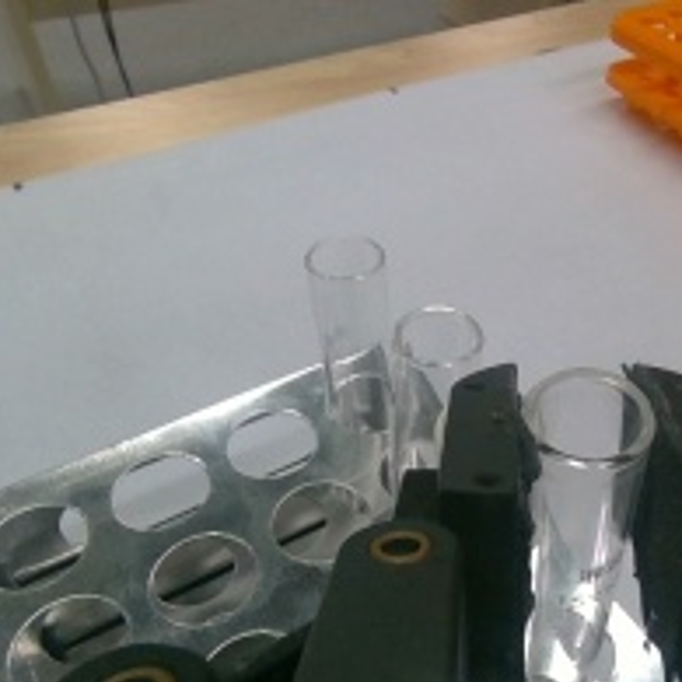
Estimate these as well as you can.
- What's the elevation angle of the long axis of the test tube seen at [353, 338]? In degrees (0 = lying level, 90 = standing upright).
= 88 degrees
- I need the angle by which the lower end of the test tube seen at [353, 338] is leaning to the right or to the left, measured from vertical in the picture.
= right by 4 degrees
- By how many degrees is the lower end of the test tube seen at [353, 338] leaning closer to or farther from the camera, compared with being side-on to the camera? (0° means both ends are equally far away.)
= farther by 44 degrees
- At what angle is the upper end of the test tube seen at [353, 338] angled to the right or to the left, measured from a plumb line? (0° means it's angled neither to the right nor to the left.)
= right by 1 degree
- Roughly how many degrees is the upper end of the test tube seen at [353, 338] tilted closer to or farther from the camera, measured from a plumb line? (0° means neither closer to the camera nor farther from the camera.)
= closer by 2 degrees
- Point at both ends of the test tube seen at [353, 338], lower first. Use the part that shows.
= [360, 434] and [345, 240]
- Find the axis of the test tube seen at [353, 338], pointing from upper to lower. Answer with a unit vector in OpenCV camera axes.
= (0.06, 0.72, 0.69)
